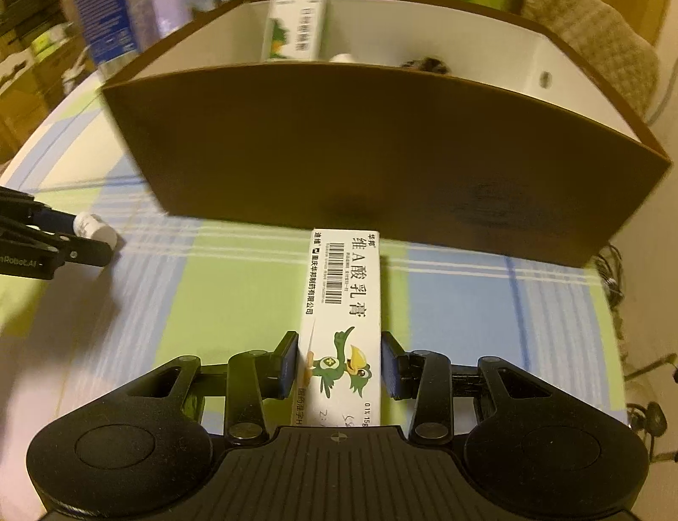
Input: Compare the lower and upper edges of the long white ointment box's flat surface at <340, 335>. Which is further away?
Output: The upper edge
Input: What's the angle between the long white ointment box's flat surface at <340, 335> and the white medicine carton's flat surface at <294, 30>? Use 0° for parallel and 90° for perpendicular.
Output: 58°
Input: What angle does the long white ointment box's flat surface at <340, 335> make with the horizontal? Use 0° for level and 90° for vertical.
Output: 2°
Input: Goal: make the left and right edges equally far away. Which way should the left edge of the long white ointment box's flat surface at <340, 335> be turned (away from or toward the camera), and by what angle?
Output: Turn it toward the camera by 2°
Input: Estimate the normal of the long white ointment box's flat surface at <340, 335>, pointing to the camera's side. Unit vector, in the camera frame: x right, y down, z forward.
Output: x=-0.03, y=-0.56, z=-0.83
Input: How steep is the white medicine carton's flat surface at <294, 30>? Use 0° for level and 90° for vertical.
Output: 56°
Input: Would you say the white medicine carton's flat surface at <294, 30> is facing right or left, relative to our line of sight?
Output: Left
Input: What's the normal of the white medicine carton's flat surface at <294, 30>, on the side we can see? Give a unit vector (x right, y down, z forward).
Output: x=-0.18, y=0.39, z=-0.90
